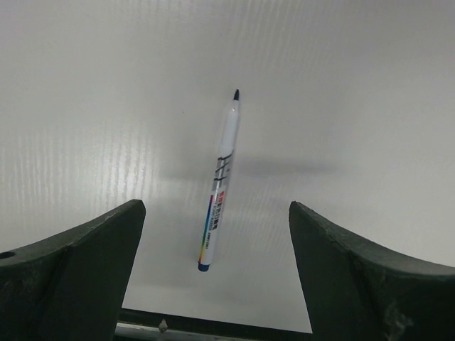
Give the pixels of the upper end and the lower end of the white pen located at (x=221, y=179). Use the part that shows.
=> (x=237, y=89) and (x=203, y=271)
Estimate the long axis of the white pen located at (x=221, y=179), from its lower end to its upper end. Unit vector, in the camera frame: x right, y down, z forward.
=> (0.18, -0.95, -0.25)
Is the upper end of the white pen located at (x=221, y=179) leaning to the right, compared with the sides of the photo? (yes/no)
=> yes
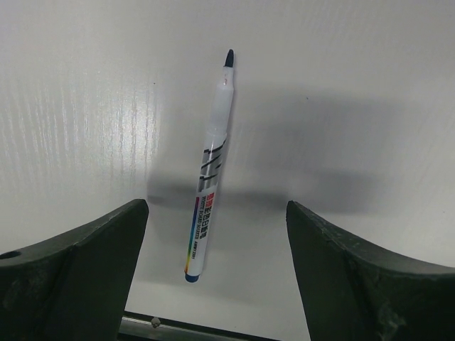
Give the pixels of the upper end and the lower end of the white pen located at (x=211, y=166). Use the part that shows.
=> (x=231, y=50) and (x=190, y=282)
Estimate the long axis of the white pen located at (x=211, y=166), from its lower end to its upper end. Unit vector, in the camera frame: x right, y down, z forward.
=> (0.19, -0.90, -0.40)
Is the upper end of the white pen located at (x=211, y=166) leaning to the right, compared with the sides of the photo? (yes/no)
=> yes
